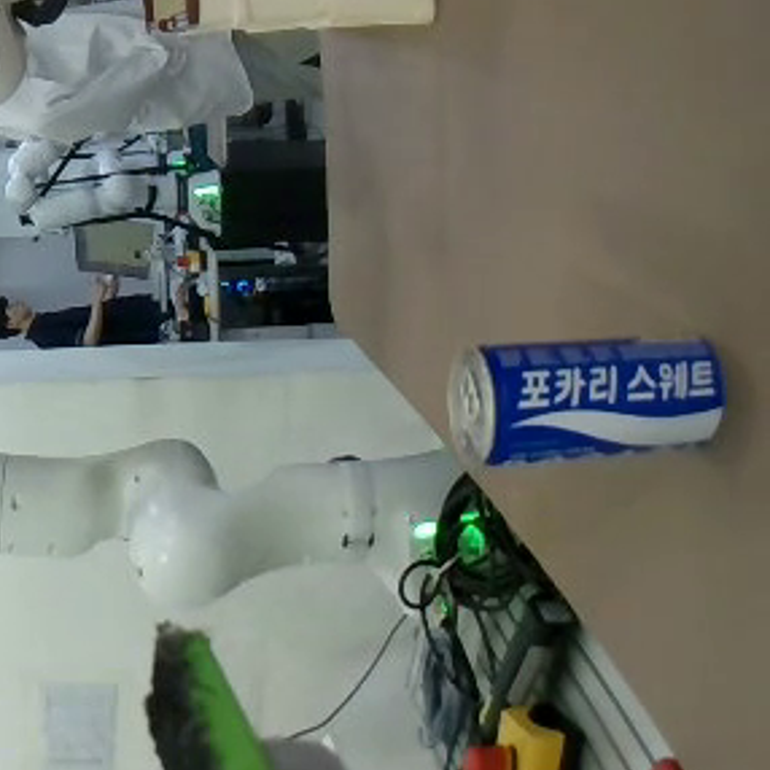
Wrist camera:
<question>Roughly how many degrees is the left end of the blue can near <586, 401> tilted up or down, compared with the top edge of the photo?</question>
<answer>4 degrees down</answer>
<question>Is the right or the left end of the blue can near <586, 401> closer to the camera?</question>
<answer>left</answer>
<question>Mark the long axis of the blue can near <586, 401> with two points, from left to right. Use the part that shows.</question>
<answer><450, 410> and <721, 391></answer>
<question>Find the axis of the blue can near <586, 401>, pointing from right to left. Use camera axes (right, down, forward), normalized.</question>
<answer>(-0.96, 0.06, -0.27)</answer>
